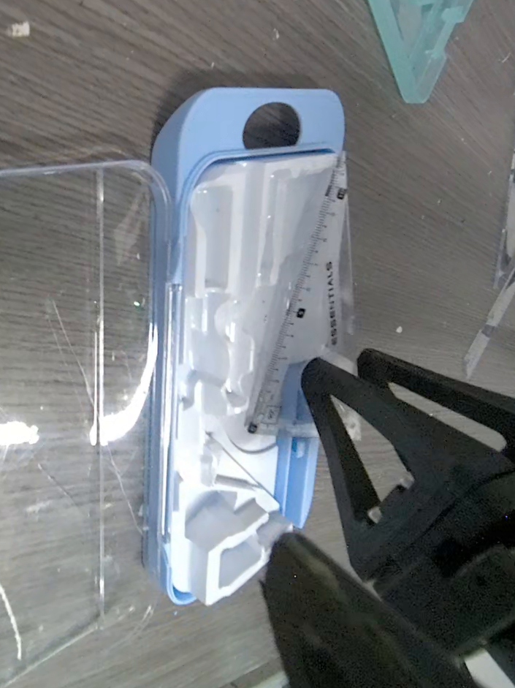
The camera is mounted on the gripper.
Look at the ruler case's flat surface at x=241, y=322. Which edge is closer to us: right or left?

Left.

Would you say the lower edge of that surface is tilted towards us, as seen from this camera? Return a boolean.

False

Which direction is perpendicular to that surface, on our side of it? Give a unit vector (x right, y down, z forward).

[0.76, 0.29, -0.59]

